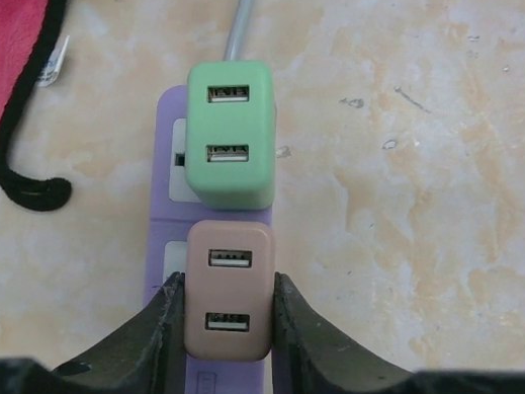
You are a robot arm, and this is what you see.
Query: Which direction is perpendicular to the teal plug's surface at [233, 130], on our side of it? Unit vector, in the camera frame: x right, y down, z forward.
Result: (0.07, -0.08, -0.99)
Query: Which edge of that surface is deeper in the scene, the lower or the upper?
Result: Upper.
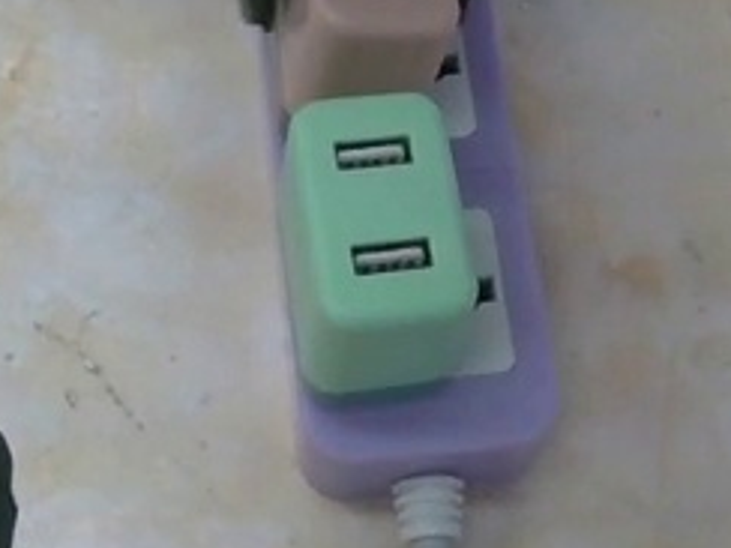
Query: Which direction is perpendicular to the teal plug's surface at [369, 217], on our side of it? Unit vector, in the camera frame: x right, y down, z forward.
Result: (0.07, -0.31, -0.95)
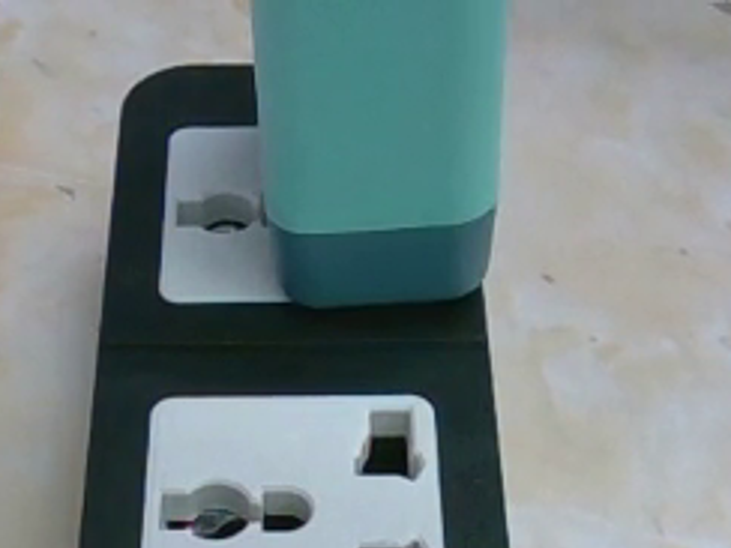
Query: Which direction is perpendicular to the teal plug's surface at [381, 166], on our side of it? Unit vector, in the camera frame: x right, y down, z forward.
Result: (0.01, 0.55, -0.84)
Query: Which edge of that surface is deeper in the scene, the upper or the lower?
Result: Lower.
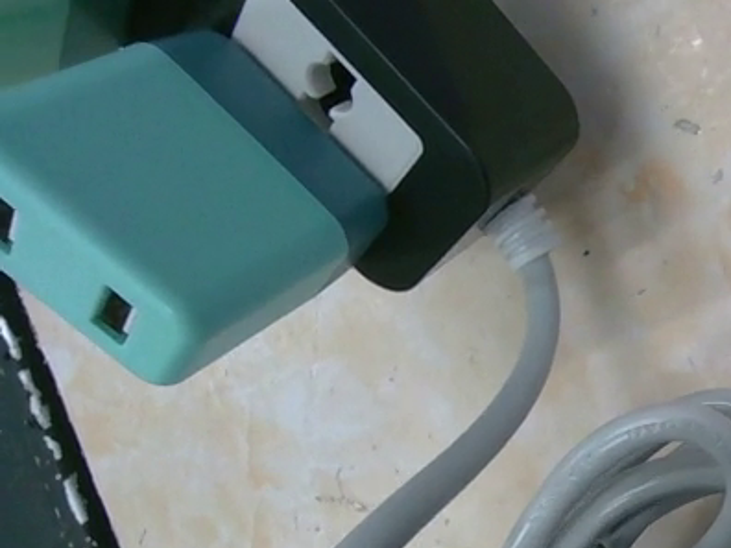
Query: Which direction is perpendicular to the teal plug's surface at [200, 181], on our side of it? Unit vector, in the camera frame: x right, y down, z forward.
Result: (0.30, -0.46, -0.83)
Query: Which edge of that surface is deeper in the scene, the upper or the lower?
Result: Upper.
